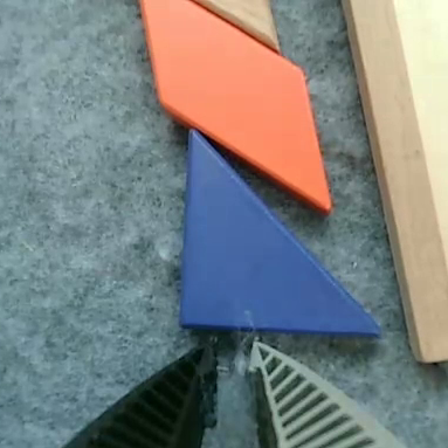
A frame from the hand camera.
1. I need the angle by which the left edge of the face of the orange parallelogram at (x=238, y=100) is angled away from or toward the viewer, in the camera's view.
4 degrees away
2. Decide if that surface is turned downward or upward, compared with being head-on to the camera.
up
